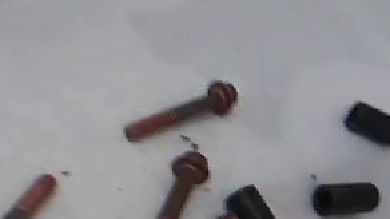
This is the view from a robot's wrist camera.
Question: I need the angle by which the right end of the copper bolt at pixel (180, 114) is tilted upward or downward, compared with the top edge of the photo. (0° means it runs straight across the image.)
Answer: Upward by 21 deg

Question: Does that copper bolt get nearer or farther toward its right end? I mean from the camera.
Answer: Farther

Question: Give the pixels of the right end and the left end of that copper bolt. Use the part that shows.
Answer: (237, 92) and (125, 135)

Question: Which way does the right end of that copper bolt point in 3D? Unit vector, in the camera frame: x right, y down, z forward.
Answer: (0.72, -0.27, 0.64)

